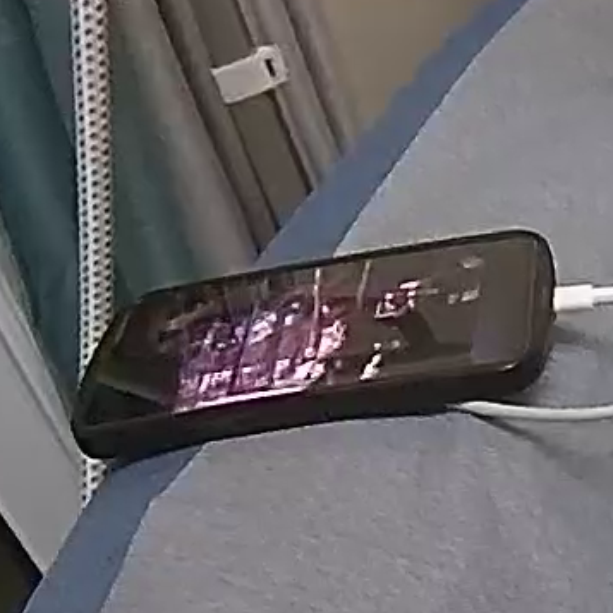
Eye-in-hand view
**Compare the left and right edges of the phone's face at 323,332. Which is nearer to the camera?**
Right.

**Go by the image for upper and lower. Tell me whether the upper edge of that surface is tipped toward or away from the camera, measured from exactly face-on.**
Away.

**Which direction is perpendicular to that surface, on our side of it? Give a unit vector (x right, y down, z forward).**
[-0.27, -0.80, -0.54]

